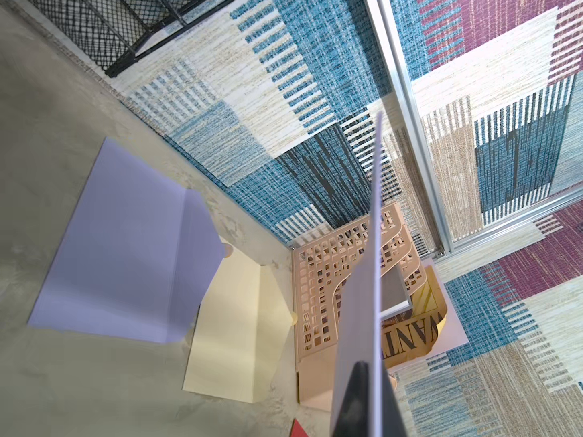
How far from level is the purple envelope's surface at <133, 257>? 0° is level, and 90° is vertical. 1 deg.
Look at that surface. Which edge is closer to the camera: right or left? Left.
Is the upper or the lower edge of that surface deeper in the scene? Upper.
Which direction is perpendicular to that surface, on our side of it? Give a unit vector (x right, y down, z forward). x=0.81, y=-0.45, z=-0.38
